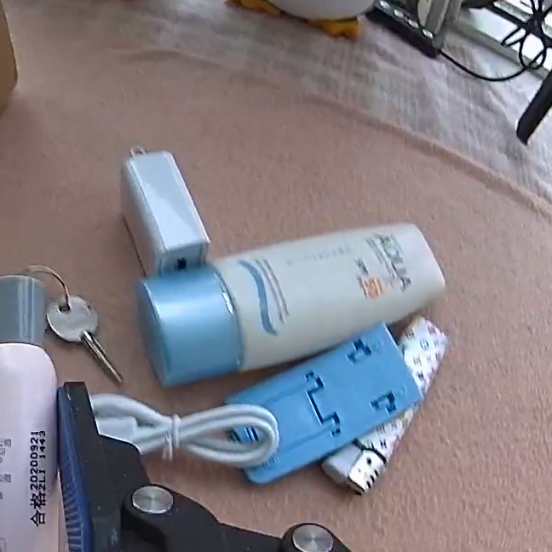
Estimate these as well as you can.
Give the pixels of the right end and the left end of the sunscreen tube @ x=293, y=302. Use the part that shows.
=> x=437, y=255 and x=144, y=342
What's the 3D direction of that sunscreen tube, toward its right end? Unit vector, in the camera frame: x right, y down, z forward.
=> (0.86, -0.22, 0.46)
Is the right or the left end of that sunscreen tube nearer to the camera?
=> The left end.
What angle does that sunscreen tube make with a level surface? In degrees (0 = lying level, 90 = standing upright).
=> 2°.
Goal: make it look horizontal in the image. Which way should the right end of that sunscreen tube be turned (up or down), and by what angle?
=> Turn it 16° down.
